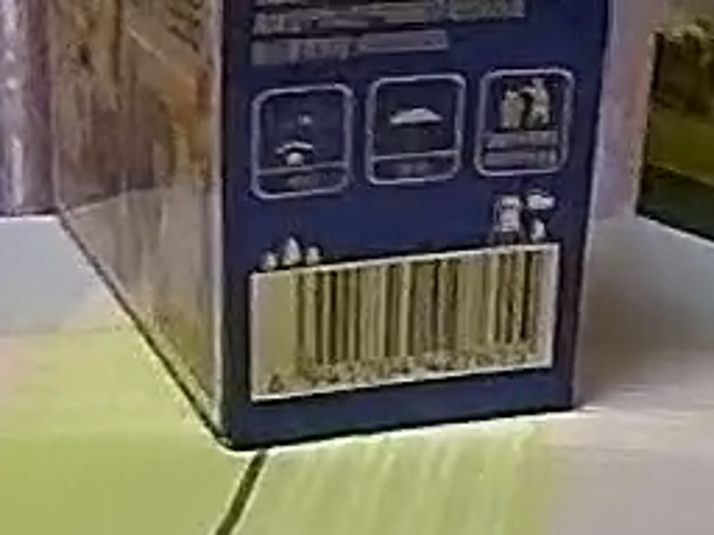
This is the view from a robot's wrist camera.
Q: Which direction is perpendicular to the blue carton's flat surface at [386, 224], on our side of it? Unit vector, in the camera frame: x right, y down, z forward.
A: x=0.29, y=0.31, z=-0.90
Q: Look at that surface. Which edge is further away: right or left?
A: right
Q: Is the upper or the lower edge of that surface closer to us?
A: upper
